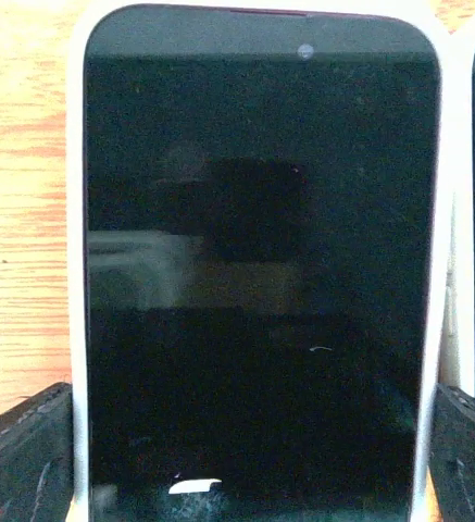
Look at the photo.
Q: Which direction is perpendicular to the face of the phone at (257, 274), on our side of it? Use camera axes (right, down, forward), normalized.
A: [0.02, 0.11, -0.99]
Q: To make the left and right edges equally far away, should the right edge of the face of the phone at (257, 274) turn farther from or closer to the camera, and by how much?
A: turn it 4 degrees closer to the camera
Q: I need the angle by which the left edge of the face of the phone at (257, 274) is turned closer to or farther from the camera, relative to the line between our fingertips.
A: 4 degrees closer to the camera
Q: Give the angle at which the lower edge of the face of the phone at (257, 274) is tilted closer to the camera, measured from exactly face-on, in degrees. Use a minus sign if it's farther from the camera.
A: -8
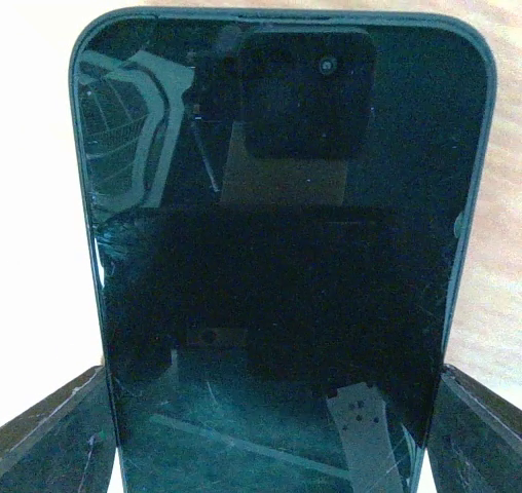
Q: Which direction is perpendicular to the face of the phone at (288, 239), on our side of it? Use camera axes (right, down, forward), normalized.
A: [-0.04, 0.31, -0.95]
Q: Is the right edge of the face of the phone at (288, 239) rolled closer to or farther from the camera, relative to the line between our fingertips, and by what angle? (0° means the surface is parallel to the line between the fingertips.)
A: 1 degree closer to the camera
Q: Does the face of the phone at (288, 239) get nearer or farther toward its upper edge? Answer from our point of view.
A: nearer
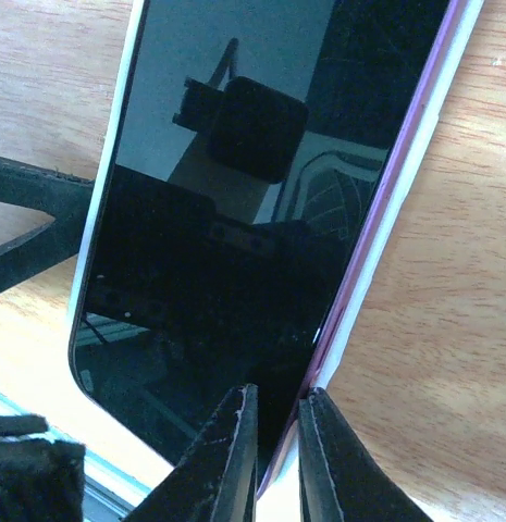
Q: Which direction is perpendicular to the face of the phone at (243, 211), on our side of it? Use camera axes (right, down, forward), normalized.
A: [-0.42, 0.11, -0.90]
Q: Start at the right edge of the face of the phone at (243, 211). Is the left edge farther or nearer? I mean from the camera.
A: farther
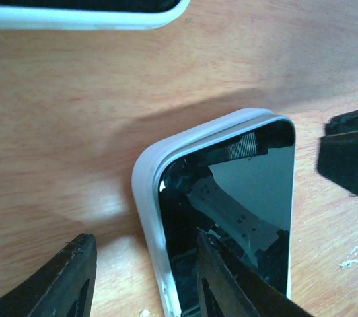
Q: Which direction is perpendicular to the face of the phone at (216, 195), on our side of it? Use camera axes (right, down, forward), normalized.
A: [0.56, 0.21, -0.80]
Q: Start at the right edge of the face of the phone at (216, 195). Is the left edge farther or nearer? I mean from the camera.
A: nearer
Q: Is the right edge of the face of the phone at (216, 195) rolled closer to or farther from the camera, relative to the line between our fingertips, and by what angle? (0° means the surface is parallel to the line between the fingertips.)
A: 28 degrees farther from the camera
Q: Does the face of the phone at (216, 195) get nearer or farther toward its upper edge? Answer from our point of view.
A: nearer
